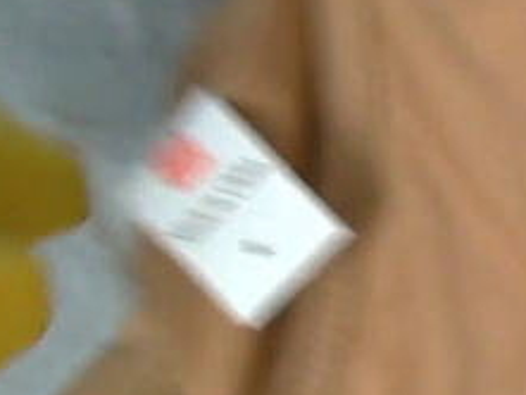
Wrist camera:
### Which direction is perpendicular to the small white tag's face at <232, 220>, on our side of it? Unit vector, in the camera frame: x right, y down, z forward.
(-0.45, 0.12, -0.88)

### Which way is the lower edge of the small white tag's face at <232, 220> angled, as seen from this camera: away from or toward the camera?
Away from the camera.

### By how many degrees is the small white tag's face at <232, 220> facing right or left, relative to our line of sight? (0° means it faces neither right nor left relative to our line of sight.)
29 degrees left.

